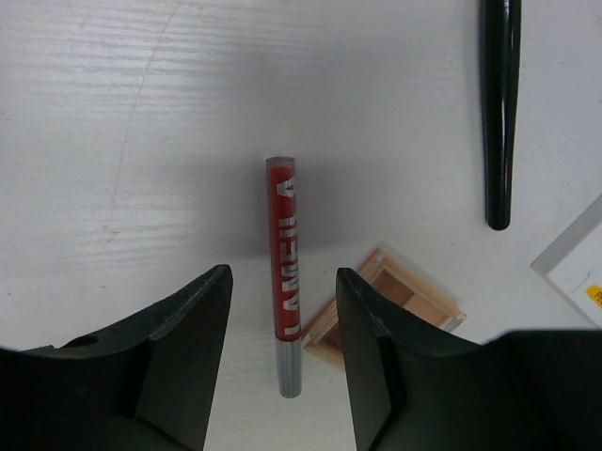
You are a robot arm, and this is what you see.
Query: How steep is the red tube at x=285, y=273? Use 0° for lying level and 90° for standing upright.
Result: 1°
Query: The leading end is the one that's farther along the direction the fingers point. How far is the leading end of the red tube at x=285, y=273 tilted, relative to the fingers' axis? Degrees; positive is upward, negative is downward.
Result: 61
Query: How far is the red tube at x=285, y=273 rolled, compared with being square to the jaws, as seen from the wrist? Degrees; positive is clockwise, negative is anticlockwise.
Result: -2
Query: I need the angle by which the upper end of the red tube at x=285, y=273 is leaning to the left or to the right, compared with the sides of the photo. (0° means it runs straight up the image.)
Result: Left by 2°
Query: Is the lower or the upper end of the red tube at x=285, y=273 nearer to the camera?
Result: Upper
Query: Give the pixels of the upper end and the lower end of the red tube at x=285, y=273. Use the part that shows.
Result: x=280, y=157 and x=290, y=397
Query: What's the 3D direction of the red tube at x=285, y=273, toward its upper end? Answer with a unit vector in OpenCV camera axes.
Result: x=-0.02, y=-0.93, z=-0.36
